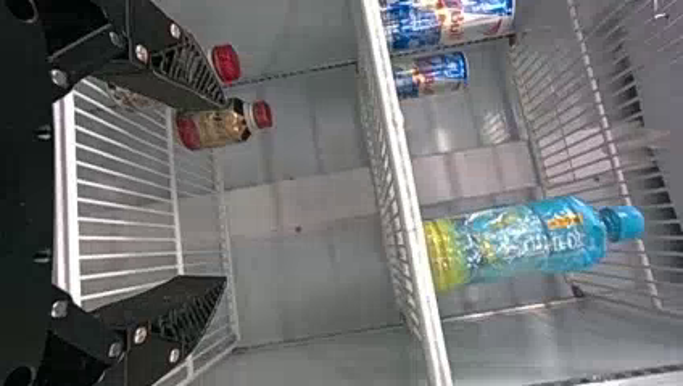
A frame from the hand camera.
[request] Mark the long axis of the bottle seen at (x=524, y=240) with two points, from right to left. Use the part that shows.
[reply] (x=646, y=226) and (x=428, y=252)
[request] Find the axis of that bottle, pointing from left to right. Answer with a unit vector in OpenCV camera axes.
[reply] x=0.99, y=-0.12, z=-0.04
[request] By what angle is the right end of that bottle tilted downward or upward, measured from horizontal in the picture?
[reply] 7 degrees up.
